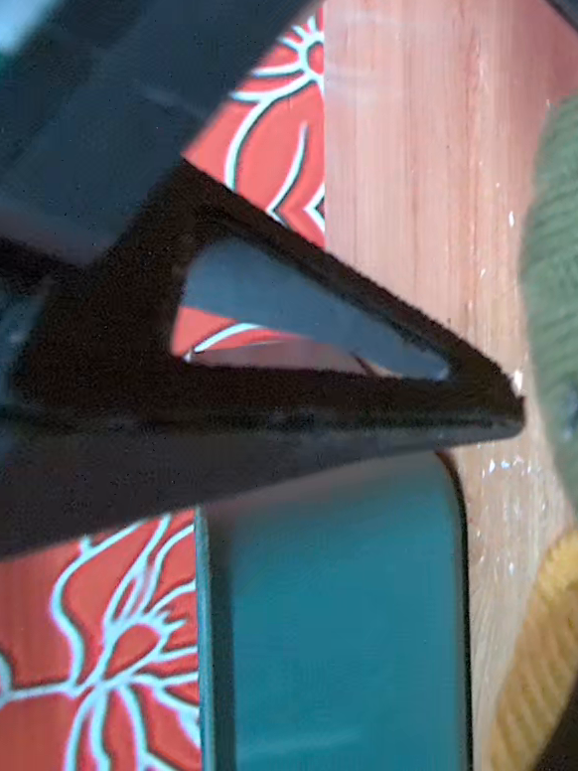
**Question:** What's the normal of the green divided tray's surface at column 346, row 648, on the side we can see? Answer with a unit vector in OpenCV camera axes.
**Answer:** x=0.24, y=0.21, z=-0.95

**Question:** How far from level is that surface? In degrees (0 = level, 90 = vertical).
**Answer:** 83 degrees

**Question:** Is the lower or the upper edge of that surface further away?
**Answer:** the lower edge

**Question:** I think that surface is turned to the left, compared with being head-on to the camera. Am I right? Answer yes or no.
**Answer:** no

